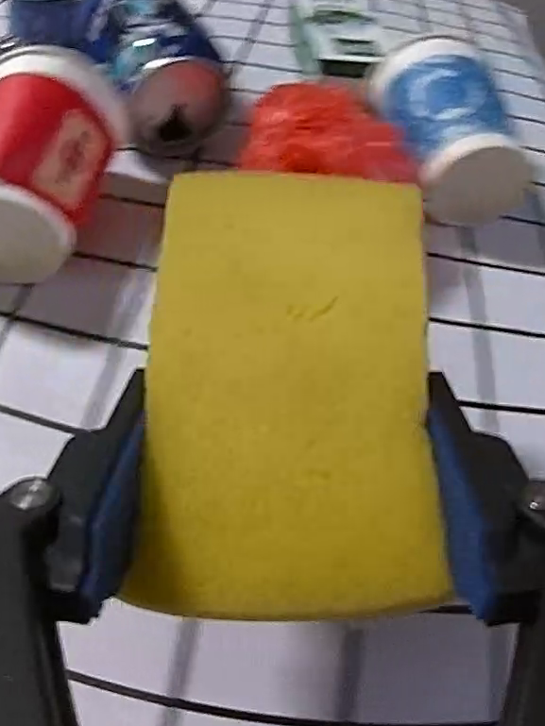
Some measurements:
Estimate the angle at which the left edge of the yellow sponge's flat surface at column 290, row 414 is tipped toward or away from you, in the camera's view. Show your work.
Normal (right, down, forward): (0.05, -0.39, -0.92)
Result: 5° toward
